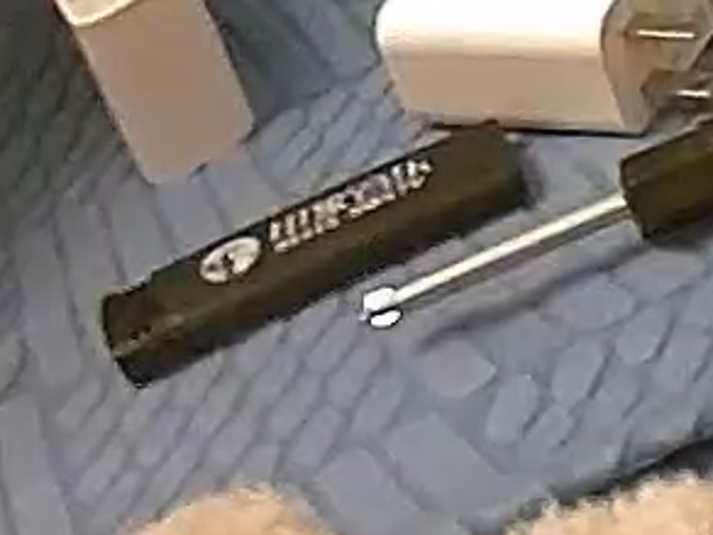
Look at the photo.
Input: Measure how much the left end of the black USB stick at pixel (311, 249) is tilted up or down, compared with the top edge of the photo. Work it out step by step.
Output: Ends: left (106, 349); right (520, 155)
Result: down by 25 deg
